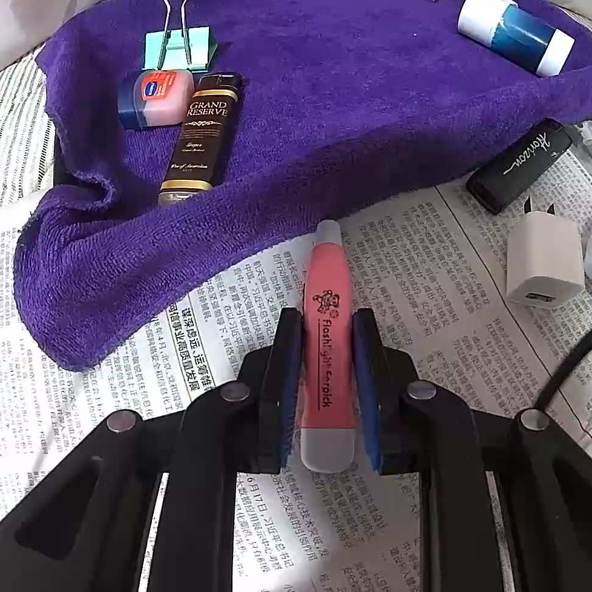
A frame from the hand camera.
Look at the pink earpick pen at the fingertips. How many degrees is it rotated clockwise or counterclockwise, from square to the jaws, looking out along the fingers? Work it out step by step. Ends: upper (x=326, y=221); lower (x=330, y=473)
Axis, lower to upper (right, down, forward): [0.02, -0.95, 0.30]
Fingers: [0.06, -0.44, 0.89]
Result: counterclockwise by 1 degree
